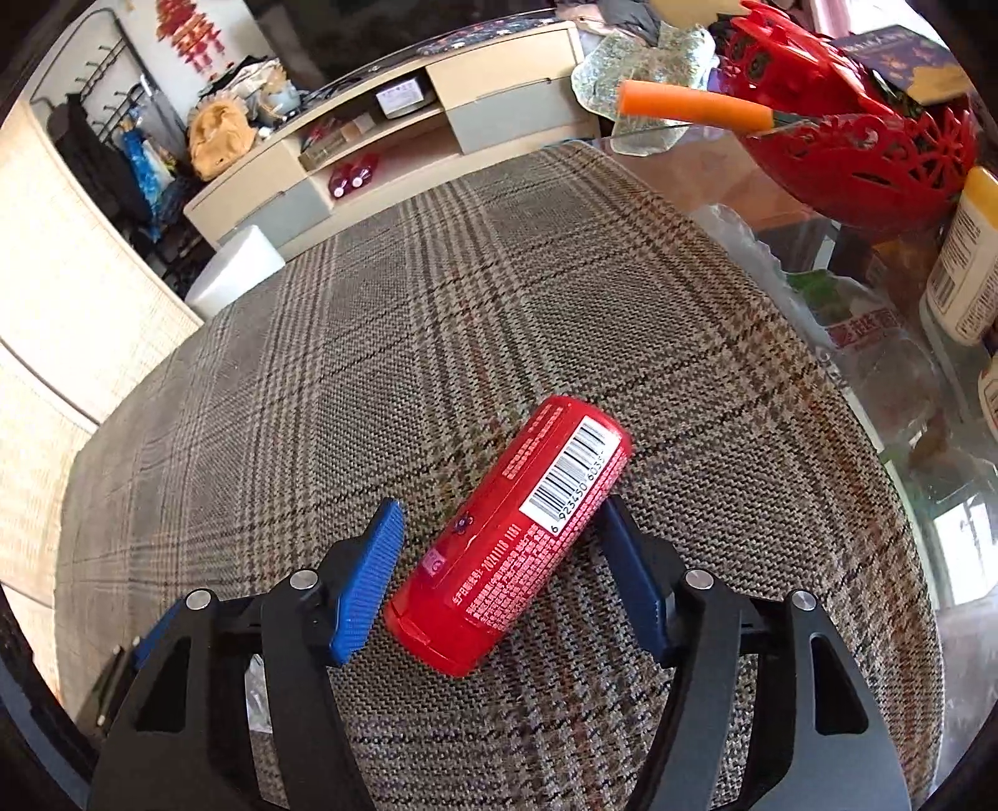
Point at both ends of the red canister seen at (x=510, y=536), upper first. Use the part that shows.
(x=598, y=408) and (x=415, y=657)
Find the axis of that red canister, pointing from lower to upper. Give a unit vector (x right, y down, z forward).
[0.59, -0.75, 0.30]
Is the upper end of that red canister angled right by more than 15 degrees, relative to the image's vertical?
Yes.
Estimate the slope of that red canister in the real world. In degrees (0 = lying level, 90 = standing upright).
2 degrees.
